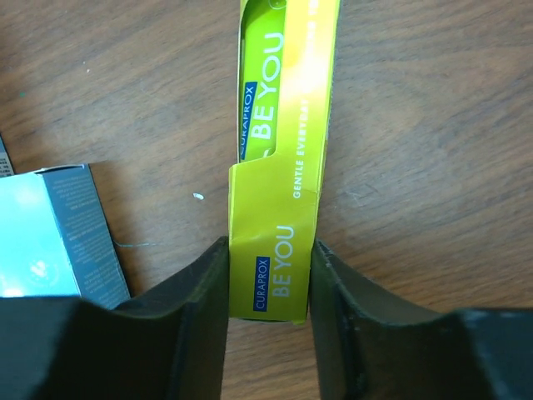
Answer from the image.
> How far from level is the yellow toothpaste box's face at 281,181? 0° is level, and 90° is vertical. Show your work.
Normal (right, down, forward): x=-0.08, y=0.16, z=-0.98
Up: x=-0.09, y=0.21, z=-0.97
Result: 3°
